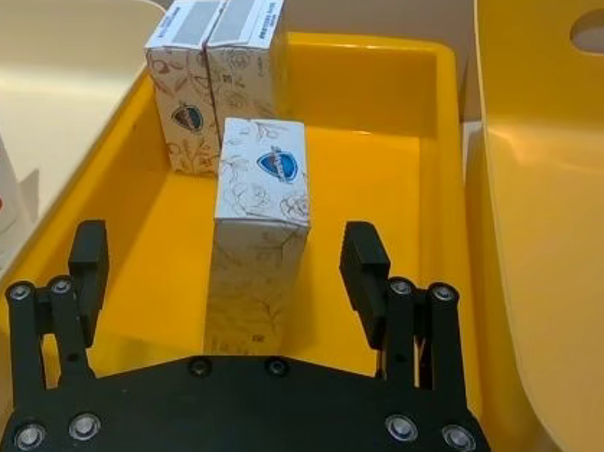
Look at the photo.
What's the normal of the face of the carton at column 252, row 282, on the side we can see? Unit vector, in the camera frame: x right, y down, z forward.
[0.04, 0.75, -0.66]
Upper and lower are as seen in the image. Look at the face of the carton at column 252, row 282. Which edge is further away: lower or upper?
Lower.
